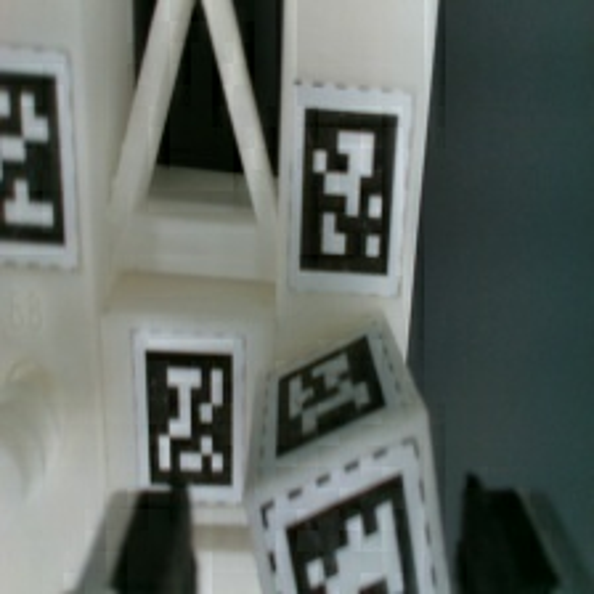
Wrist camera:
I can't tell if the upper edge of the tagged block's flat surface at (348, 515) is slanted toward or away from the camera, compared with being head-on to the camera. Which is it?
Toward the camera
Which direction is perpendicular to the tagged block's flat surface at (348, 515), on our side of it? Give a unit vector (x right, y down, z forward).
x=0.02, y=0.27, z=-0.96
